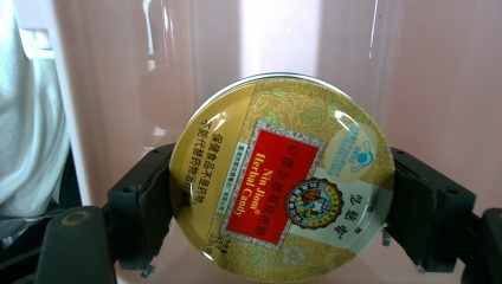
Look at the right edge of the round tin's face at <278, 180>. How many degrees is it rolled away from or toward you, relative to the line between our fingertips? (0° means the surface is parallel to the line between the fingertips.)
Toward me by 2°
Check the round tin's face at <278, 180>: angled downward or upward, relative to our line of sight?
Downward
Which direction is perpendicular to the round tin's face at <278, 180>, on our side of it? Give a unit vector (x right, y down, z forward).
(-0.03, 0.29, -0.96)
